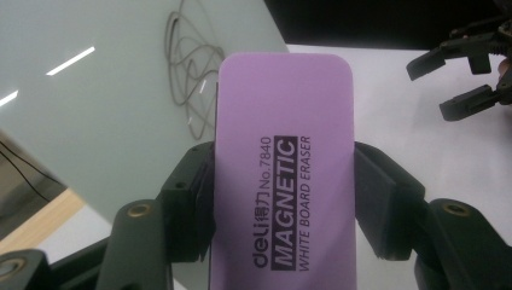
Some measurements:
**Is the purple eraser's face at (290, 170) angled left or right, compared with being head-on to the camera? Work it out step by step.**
Normal (right, down, forward): x=0.09, y=-0.08, z=-0.99
Result: right

